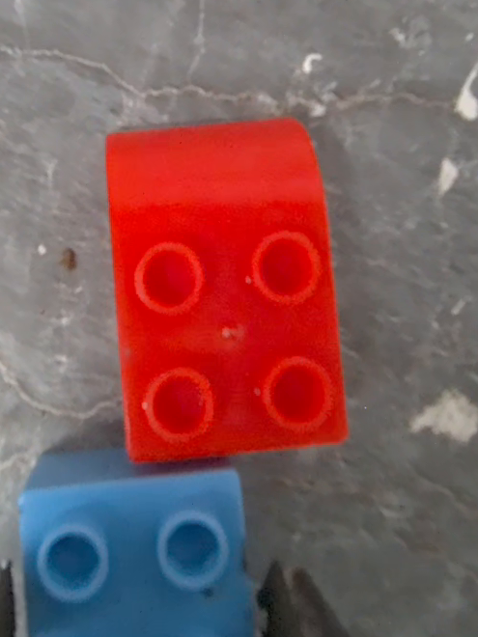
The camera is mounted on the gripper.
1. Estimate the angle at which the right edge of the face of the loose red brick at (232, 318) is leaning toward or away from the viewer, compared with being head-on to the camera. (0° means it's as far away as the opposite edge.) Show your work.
Normal (right, down, forward): [0.16, 0.10, -0.98]
Result: Away by 9°.
